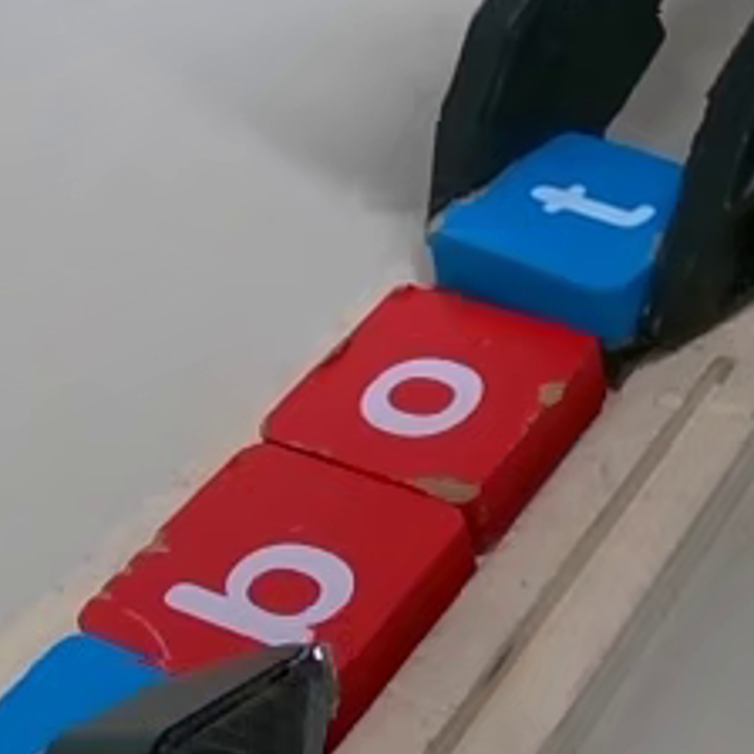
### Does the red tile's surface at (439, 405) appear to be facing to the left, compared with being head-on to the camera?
yes

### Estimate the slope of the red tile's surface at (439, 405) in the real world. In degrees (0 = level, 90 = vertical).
1°

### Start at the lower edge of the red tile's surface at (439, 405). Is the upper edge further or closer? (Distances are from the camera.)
further

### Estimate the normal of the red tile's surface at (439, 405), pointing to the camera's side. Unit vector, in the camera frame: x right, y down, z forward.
x=-0.18, y=-0.78, z=-0.60

